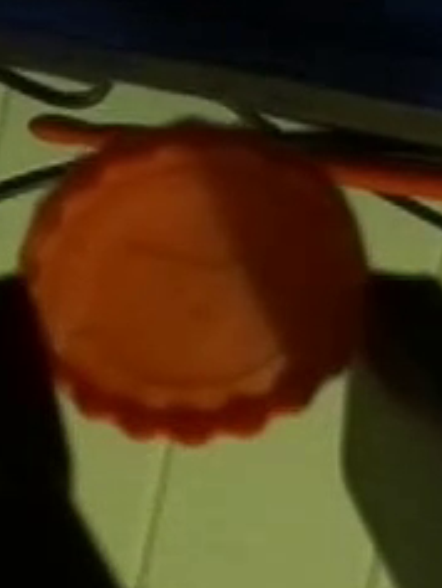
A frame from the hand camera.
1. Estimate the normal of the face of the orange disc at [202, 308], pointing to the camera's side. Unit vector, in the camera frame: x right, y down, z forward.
[0.18, -0.08, -0.98]
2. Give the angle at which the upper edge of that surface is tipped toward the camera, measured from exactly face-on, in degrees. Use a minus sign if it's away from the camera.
-4
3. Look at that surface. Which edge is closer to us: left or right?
The left edge.
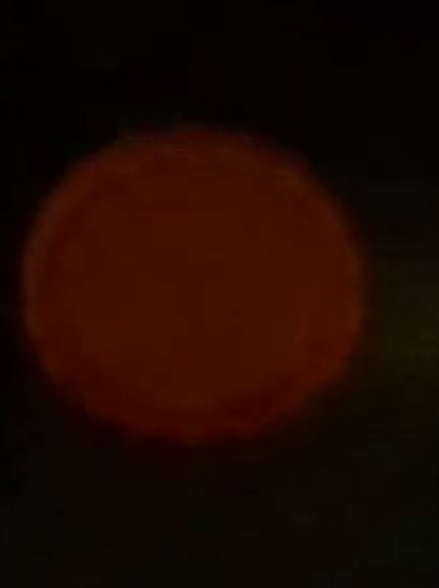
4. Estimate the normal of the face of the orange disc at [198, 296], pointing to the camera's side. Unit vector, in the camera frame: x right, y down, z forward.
[-0.12, 0.31, -0.94]
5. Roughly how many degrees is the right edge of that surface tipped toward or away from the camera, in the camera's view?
8 degrees toward the camera.
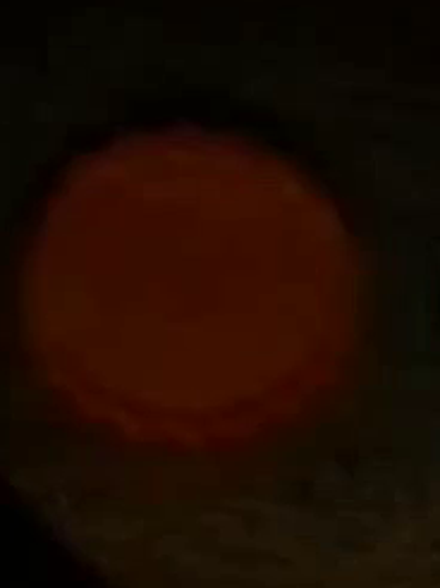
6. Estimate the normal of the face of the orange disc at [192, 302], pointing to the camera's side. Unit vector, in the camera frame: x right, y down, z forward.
[0.05, 0.43, -0.90]
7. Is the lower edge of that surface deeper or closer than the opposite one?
Deeper.
